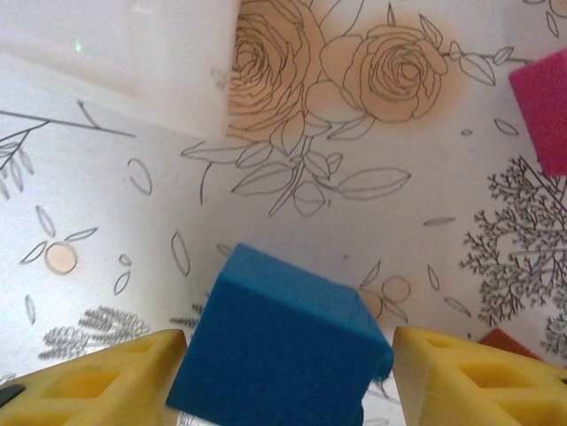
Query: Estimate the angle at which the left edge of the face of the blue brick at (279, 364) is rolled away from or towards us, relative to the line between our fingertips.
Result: 0°.
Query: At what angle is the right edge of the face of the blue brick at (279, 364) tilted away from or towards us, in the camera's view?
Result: 1° towards.
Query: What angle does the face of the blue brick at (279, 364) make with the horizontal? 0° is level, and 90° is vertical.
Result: 3°.
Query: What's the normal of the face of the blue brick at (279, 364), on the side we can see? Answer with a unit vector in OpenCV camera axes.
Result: x=-0.01, y=0.07, z=-1.00
